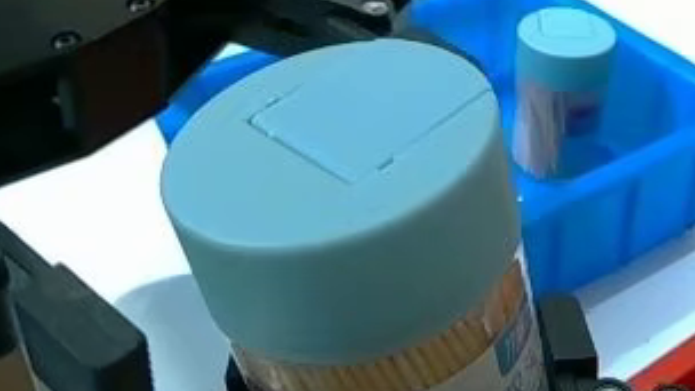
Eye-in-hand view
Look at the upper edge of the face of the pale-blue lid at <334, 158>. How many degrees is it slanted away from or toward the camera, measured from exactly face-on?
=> away by 51°
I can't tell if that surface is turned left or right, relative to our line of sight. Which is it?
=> left
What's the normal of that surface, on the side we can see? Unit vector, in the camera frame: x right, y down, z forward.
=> [-0.19, -0.73, -0.65]
